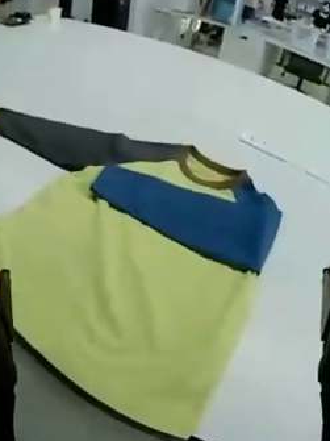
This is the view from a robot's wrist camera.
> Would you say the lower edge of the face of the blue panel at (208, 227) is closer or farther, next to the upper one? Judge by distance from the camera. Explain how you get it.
Normal (right, down, forward): [0.13, -0.66, -0.74]
Result: closer
